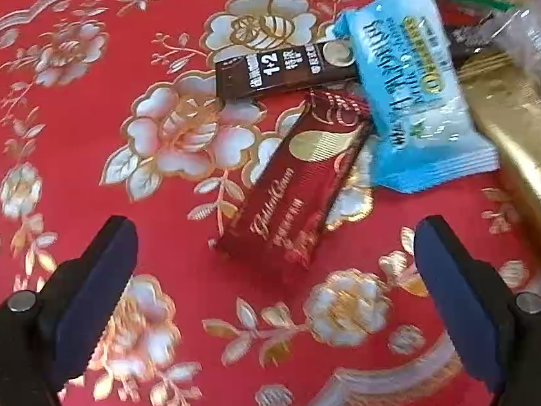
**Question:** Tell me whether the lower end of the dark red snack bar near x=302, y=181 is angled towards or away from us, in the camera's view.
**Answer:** towards

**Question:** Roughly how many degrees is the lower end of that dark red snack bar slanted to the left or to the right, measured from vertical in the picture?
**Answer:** left by 26 deg

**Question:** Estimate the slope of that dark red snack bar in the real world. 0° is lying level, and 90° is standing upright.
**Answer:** 4 deg

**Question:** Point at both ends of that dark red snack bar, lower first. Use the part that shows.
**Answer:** x=257, y=272 and x=345, y=90

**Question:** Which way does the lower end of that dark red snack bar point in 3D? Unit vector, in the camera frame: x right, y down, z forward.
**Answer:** x=-0.43, y=0.85, z=-0.30

